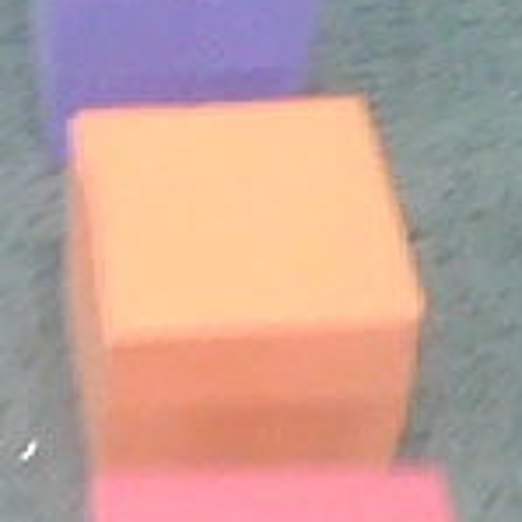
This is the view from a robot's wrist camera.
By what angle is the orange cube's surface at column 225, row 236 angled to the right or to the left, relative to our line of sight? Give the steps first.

Normal (right, down, forward): x=0.11, y=-0.65, z=-0.75
Result: 8 degrees right

